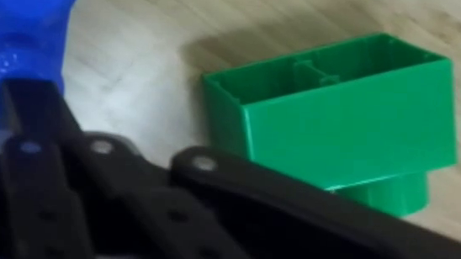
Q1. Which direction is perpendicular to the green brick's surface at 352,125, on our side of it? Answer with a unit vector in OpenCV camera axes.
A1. [0.35, 0.40, -0.85]

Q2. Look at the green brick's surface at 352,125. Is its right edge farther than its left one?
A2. yes

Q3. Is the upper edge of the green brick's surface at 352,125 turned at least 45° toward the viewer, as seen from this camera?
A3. no

